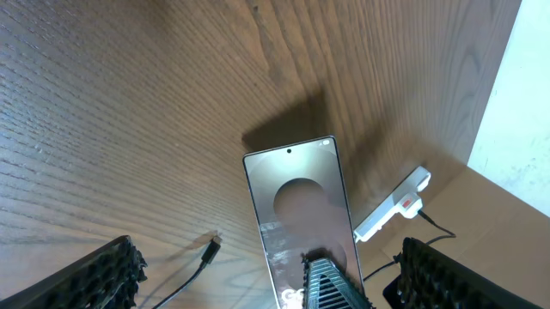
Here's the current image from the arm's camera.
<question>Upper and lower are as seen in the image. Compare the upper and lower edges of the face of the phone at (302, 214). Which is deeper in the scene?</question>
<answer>Lower</answer>
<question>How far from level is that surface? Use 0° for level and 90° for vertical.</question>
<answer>44 degrees</answer>
